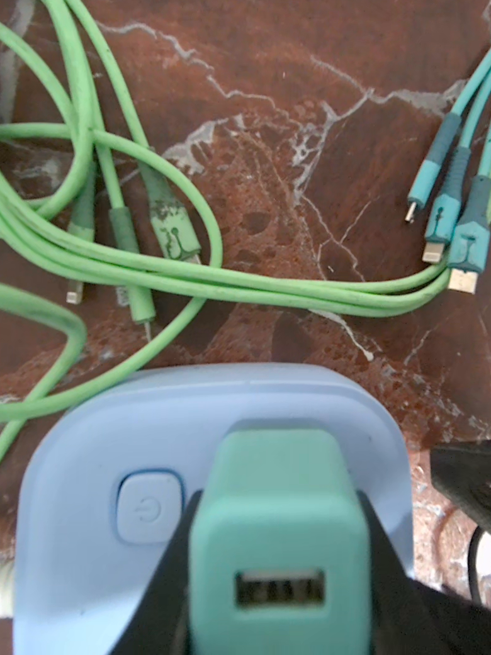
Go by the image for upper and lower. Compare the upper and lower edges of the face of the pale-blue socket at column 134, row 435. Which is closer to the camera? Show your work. Normal (right, down, forward): x=0.08, y=0.08, z=-0.99
Result: the upper edge
